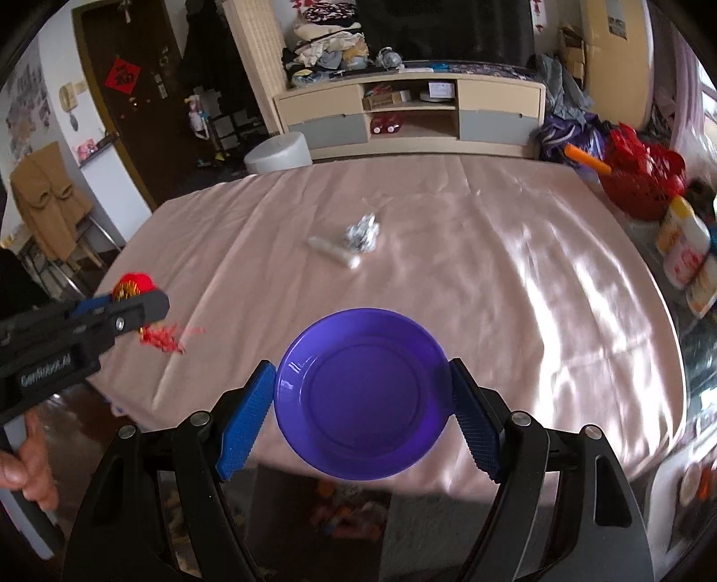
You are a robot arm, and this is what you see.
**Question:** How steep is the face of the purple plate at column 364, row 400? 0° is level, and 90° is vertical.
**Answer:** 7 deg

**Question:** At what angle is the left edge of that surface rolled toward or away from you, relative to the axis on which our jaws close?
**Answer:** Away from me by 7 deg

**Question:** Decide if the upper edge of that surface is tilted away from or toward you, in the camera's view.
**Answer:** Away from me

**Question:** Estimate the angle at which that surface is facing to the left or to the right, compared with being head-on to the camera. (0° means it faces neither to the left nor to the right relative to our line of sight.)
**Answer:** To the left by 5 deg

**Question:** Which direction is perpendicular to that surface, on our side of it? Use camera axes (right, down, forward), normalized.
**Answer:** x=-0.11, y=-0.55, z=-0.83

